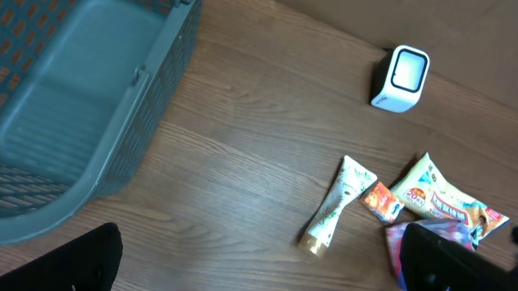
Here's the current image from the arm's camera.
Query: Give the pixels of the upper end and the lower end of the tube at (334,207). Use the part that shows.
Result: (361,163) and (306,251)
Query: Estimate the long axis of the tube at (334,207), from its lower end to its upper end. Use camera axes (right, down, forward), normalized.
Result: x=0.60, y=-0.70, z=0.39
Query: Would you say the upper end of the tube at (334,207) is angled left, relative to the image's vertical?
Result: no
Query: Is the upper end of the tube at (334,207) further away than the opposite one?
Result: yes
